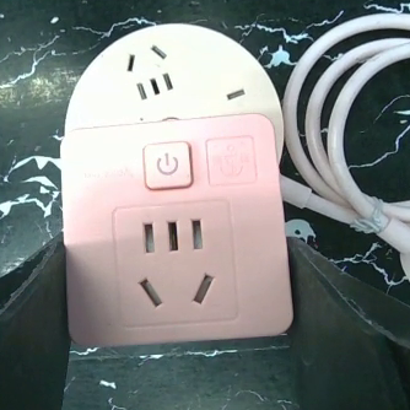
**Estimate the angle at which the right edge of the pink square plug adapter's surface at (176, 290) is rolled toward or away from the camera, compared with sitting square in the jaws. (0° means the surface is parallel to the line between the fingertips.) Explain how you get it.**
Normal (right, down, forward): (-0.02, -0.07, -1.00)
Line between the fingertips: (1.00, -0.01, 0.03)
Result: 3° toward

